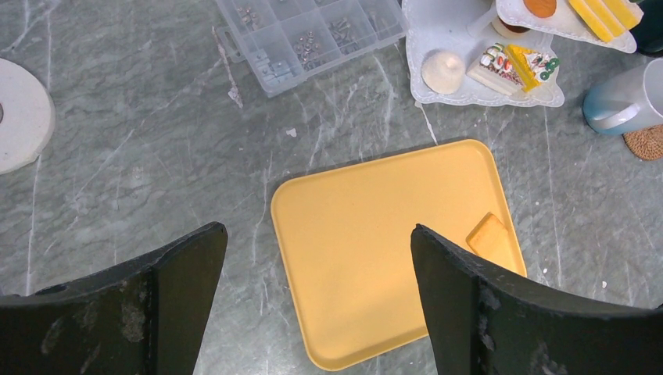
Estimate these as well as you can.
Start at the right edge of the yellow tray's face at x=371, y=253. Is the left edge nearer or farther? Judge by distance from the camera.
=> nearer
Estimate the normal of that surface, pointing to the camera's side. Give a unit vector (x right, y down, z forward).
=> (0.24, -0.13, -0.96)
